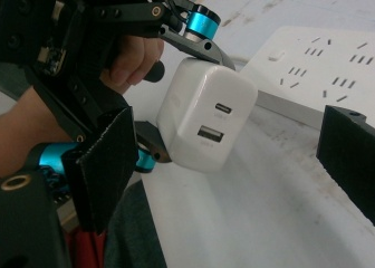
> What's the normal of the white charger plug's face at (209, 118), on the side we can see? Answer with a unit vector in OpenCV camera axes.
x=-0.07, y=0.33, z=-0.94
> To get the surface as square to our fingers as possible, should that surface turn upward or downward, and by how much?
Turn it 1° up.
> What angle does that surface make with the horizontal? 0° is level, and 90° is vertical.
63°.
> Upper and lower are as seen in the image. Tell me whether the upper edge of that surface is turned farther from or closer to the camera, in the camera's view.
Closer.
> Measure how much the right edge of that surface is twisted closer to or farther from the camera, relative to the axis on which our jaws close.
0°.
